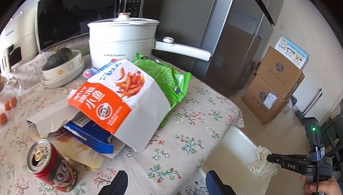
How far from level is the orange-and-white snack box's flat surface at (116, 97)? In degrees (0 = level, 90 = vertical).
31 deg

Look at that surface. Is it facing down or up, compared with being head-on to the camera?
up

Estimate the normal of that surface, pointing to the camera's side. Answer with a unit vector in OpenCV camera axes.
(0.47, -0.37, -0.80)

